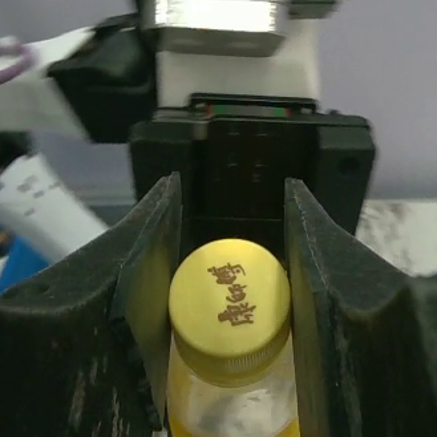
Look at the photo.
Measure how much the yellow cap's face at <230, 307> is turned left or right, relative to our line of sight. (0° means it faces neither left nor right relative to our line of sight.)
3 degrees left

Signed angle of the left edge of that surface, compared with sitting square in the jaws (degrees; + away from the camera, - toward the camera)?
-1

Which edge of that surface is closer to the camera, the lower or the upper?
the lower edge

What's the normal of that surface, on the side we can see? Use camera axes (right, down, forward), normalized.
[-0.07, -0.55, -0.83]

